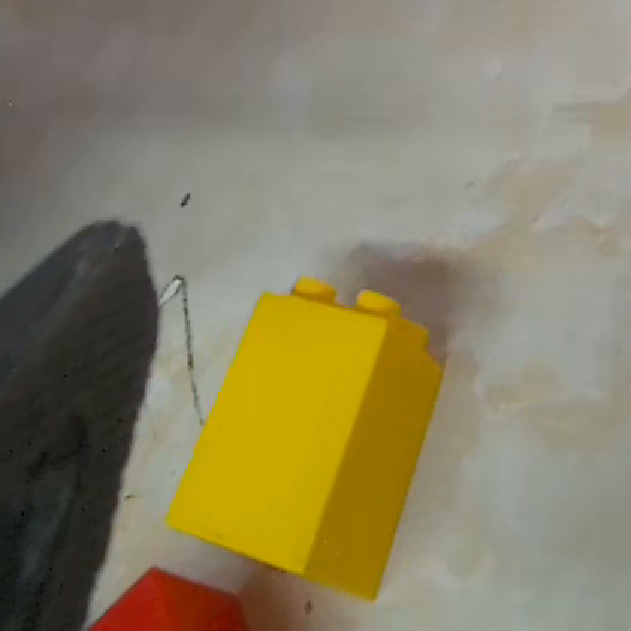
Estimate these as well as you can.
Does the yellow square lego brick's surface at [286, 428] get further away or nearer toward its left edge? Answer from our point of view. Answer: Further away.
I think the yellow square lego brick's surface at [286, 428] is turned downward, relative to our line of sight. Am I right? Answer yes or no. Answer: No.
